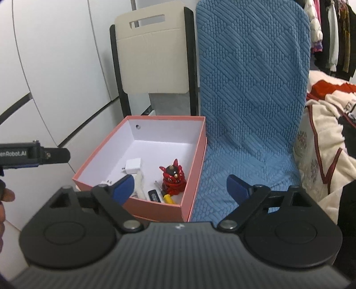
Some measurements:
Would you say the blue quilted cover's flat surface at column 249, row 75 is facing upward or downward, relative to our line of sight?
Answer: downward
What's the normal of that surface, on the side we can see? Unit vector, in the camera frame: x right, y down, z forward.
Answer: [-0.32, 0.54, -0.78]
